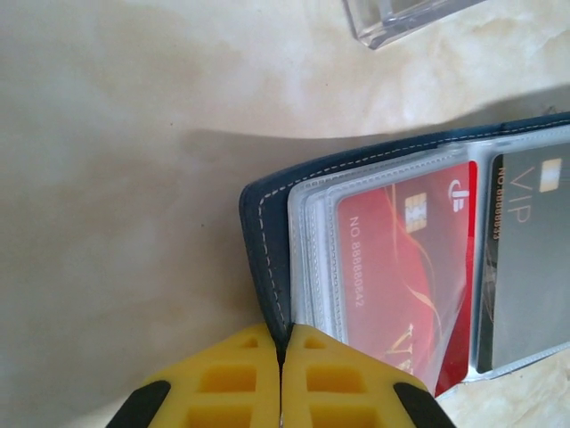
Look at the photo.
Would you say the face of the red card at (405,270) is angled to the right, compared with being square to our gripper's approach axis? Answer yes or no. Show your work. Normal (right, down, forward): x=0.45, y=0.20, z=-0.87
Fingers: x=-0.01, y=-0.43, z=0.90
Result: Yes.
